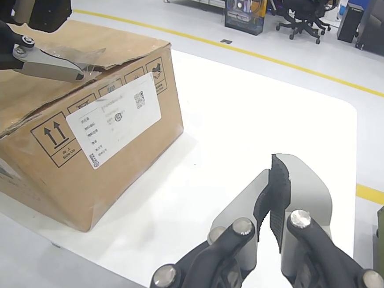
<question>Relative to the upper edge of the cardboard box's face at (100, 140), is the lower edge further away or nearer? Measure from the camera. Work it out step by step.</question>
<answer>Normal (right, down, forward): [0.85, 0.29, -0.44]
Result: Further away</answer>
